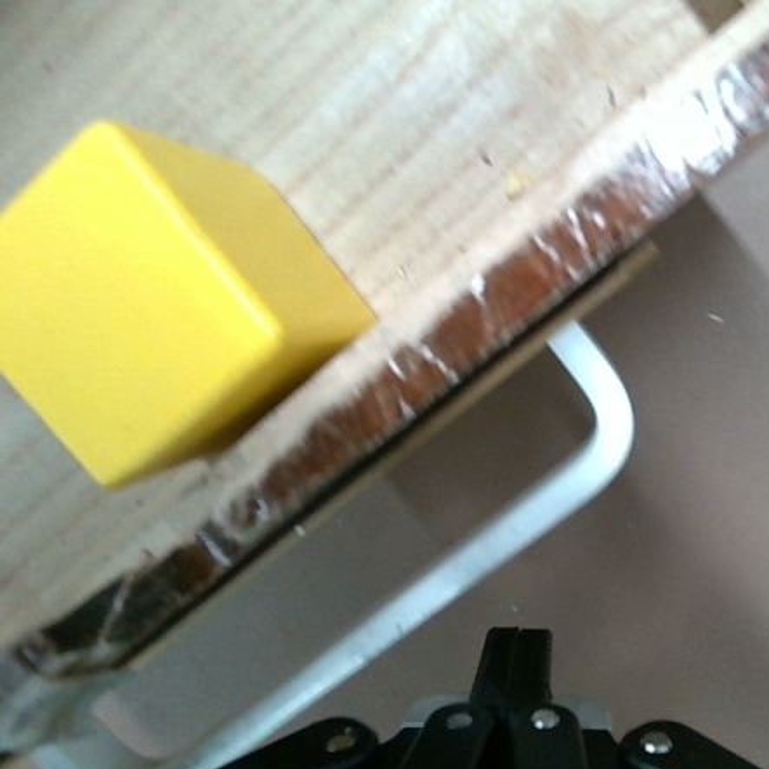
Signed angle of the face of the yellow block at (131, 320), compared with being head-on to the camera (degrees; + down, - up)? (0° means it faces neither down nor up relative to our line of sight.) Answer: 2
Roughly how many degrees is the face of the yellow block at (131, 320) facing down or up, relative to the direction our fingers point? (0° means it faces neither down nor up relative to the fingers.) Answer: 4° down.
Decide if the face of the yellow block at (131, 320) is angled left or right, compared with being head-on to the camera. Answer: Left.
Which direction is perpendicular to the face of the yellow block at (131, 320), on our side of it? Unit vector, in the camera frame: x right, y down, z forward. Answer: x=-0.35, y=0.10, z=-0.93
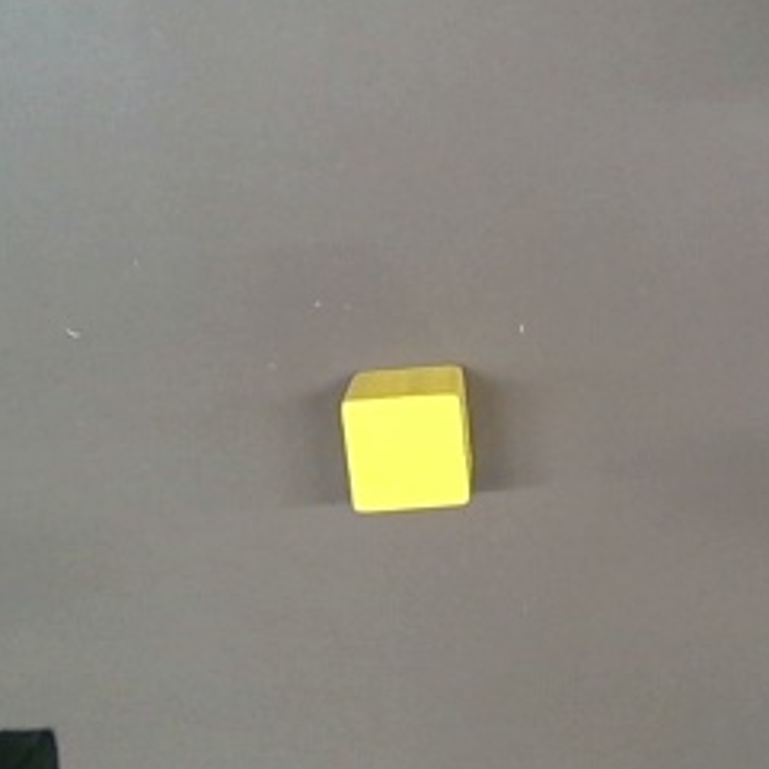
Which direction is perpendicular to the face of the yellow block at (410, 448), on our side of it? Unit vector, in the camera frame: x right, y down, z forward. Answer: x=-0.06, y=0.20, z=-0.98
